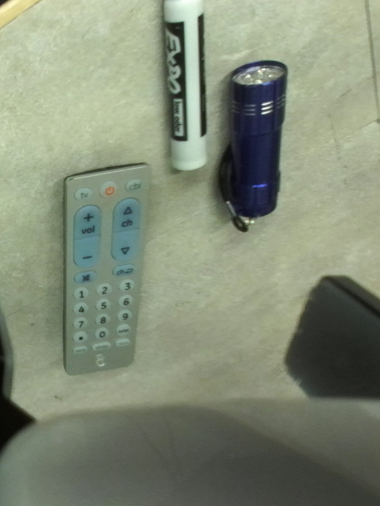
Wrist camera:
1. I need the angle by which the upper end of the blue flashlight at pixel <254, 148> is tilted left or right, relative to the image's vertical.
5 deg right
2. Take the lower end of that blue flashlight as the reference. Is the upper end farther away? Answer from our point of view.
no
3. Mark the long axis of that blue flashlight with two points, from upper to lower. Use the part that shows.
<262, 60> and <247, 231>
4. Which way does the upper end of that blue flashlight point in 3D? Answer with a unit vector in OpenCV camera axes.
x=0.00, y=-0.76, z=-0.65
